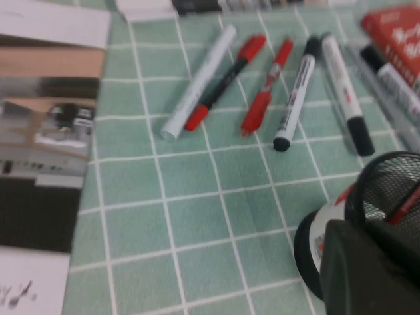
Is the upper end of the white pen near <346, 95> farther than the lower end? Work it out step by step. Ends: upper <325, 34>; lower <368, 155>
Axis, lower to upper (right, down, forward): [-0.15, -0.89, 0.43]
Result: Yes.
